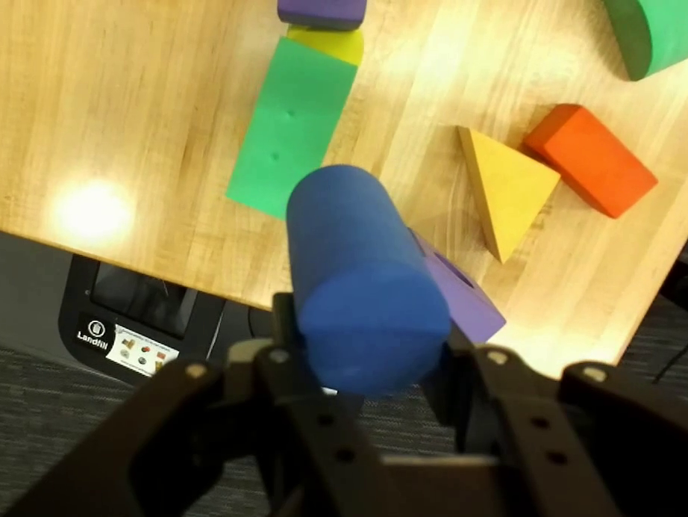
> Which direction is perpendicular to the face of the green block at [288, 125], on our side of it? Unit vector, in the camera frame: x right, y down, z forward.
(0.04, 0.31, -0.95)
